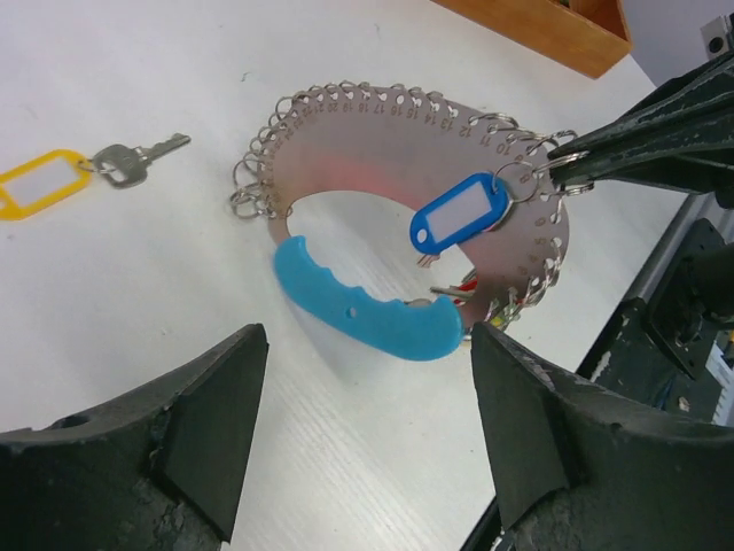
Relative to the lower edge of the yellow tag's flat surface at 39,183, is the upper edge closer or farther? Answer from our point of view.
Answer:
Farther
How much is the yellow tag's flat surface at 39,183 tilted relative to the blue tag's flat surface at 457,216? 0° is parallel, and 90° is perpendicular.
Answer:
64°
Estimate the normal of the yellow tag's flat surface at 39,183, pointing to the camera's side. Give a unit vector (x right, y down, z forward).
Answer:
x=0.42, y=-0.34, z=-0.84
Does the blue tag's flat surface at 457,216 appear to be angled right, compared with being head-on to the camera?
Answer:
No
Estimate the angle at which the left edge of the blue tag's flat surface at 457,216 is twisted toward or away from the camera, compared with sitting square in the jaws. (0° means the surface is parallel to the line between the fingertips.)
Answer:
31° away
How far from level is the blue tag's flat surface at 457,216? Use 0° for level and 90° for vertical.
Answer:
64°
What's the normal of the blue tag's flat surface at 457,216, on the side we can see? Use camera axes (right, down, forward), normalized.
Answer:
x=-0.52, y=0.16, z=-0.84
